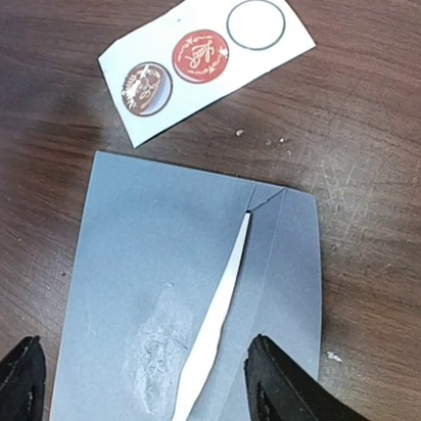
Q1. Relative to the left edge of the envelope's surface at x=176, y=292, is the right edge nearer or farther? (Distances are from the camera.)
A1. Nearer

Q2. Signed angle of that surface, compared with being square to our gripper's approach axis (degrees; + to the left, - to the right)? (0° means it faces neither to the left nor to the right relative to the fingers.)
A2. 29

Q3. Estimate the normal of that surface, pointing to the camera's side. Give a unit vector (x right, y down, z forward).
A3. (-0.25, 0.00, -0.97)

